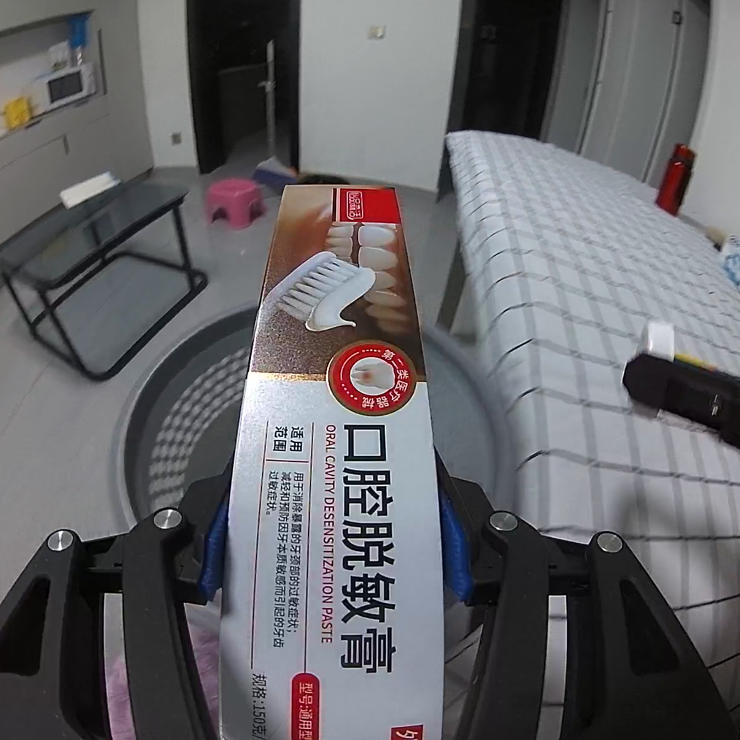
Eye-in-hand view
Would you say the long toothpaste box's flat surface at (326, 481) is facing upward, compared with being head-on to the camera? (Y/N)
Y
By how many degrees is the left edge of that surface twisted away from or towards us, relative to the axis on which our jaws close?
0 degrees
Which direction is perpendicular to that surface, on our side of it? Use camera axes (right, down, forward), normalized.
(0.08, -0.54, -0.84)
